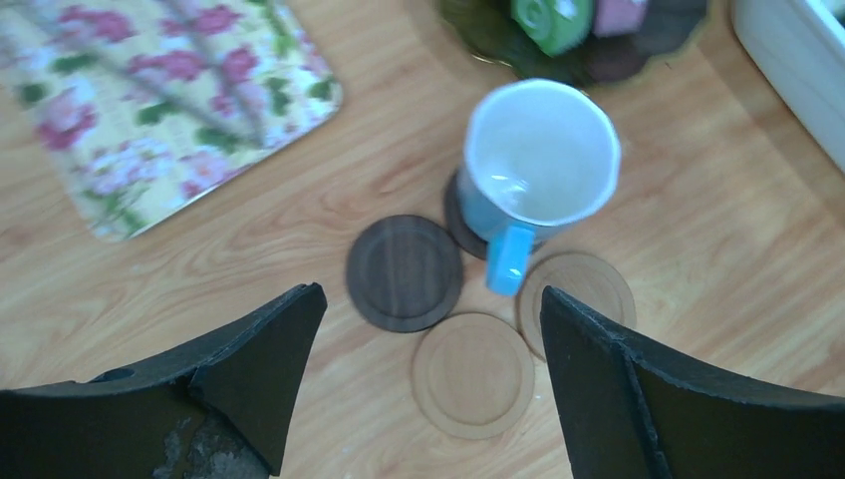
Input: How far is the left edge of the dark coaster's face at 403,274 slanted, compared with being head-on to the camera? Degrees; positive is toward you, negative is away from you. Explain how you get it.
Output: Normal (right, down, forward): x=0.00, y=-0.22, z=-0.98
Result: -3
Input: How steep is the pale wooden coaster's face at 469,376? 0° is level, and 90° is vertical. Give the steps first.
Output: Normal (right, down, forward): x=-0.02, y=-0.21, z=-0.98
Up: x=0.01, y=-0.20, z=-0.98
Result: 2 deg
